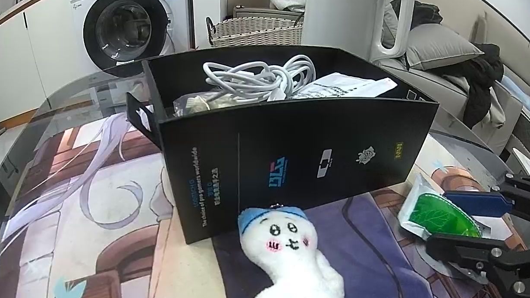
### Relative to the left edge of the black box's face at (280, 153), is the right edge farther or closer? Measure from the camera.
Farther

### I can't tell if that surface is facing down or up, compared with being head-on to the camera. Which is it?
Down

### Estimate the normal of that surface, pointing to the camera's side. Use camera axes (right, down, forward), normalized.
(0.42, 0.51, -0.75)

